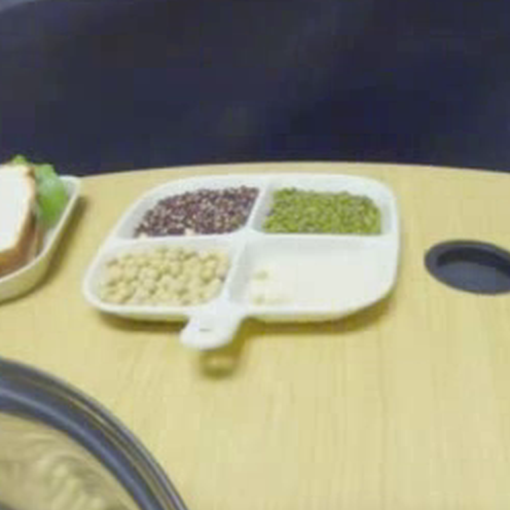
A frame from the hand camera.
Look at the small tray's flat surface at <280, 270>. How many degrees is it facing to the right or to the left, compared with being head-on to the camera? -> 7° left.
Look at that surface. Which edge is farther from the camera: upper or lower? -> Upper.
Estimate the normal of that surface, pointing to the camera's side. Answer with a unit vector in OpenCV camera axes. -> [-0.10, -0.84, -0.53]
